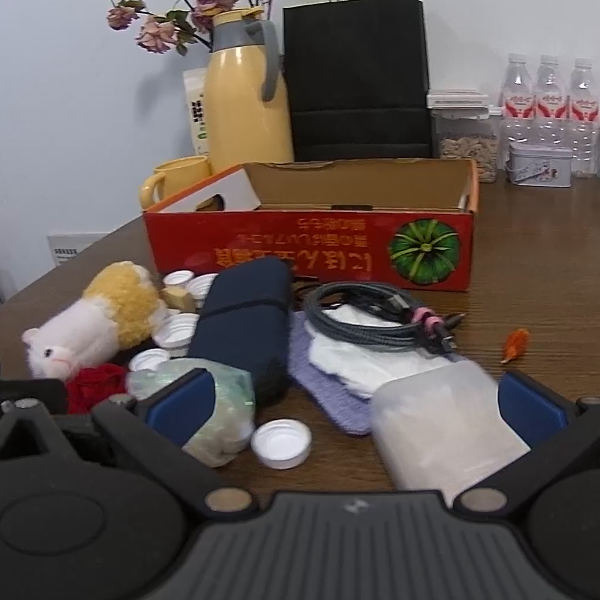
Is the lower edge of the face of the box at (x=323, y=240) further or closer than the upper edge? further
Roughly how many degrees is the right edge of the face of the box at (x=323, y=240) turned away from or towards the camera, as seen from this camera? 20 degrees towards
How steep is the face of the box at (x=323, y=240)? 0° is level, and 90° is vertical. 88 degrees
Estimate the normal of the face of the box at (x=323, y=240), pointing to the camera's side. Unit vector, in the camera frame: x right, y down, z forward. [-0.35, 0.52, -0.78]
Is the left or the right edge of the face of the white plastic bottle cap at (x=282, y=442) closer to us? right
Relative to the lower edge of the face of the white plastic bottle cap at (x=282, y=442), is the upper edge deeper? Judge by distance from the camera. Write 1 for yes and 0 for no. 1
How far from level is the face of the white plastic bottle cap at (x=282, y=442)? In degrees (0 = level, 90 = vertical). 4 degrees
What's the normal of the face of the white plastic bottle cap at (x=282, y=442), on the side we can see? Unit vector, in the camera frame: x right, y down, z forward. [-0.18, -0.84, -0.50]
